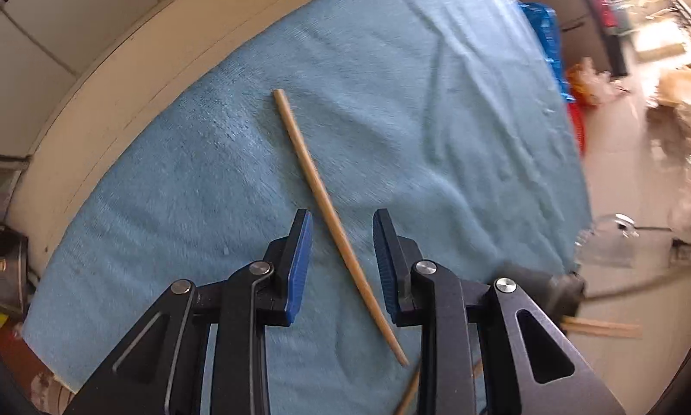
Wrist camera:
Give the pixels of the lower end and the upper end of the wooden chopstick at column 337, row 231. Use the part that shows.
column 404, row 366 and column 276, row 89

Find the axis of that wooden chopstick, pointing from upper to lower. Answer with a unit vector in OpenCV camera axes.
[0.37, 0.88, 0.30]

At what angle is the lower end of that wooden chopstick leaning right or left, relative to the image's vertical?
Right by 25°

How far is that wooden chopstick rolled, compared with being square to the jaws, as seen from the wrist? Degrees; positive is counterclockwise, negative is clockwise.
23

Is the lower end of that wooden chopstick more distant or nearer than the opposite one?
More distant

